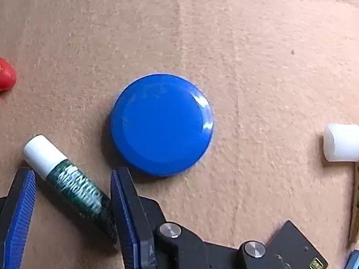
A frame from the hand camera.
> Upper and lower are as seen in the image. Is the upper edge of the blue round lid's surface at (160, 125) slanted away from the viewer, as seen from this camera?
Yep.
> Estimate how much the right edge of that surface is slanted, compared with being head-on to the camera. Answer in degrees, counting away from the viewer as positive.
6
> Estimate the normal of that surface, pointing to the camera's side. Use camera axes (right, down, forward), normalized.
[0.17, -0.19, -0.97]
